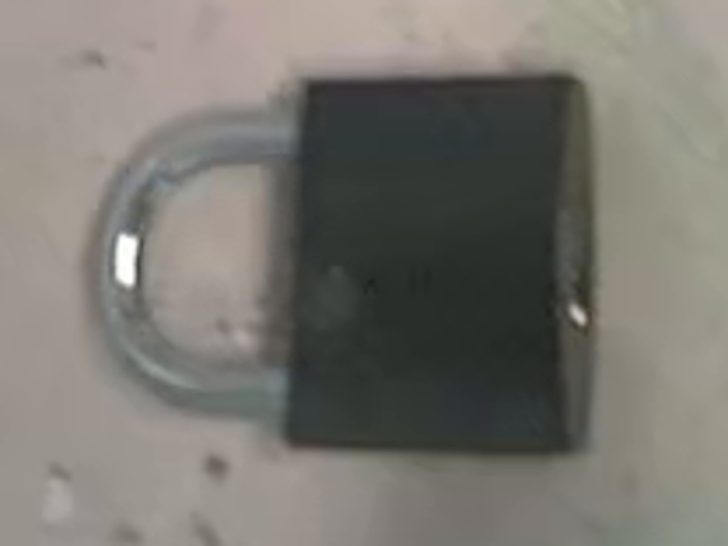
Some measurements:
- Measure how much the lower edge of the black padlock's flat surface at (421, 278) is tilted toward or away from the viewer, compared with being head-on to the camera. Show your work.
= Normal (right, down, forward): [-0.30, -0.04, -0.95]
Result: 2 degrees toward the viewer
